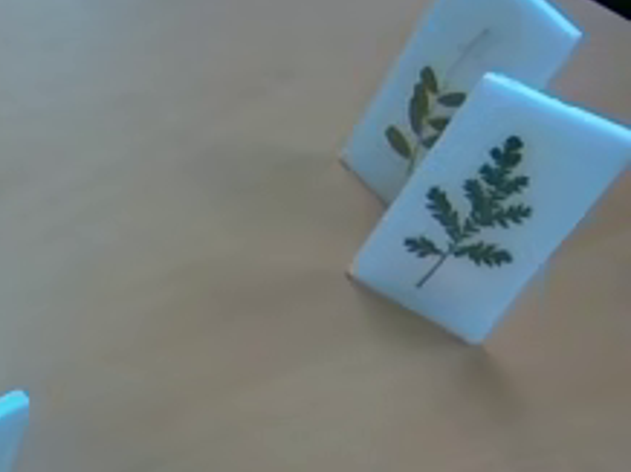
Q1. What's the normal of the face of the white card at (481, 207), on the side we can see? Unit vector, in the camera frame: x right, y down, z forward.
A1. [-0.32, 0.37, -0.87]

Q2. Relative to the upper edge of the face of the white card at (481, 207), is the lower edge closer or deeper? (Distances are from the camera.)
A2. Deeper

